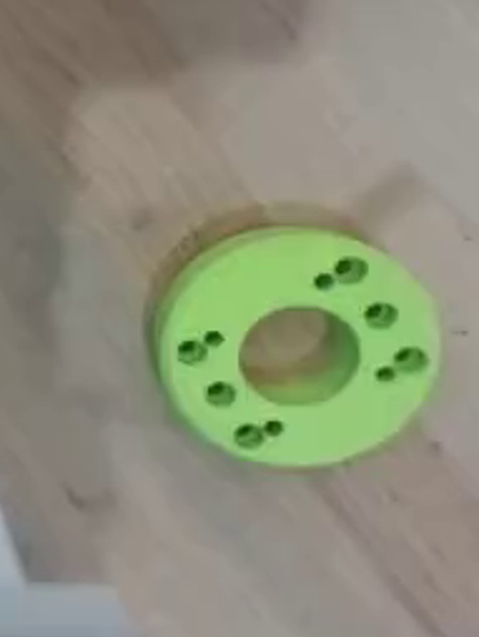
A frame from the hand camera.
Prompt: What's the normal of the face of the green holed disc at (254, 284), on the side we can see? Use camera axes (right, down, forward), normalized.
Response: x=0.27, y=0.27, z=-0.92

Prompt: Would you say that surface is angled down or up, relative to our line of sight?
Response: down

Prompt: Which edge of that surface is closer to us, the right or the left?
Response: left

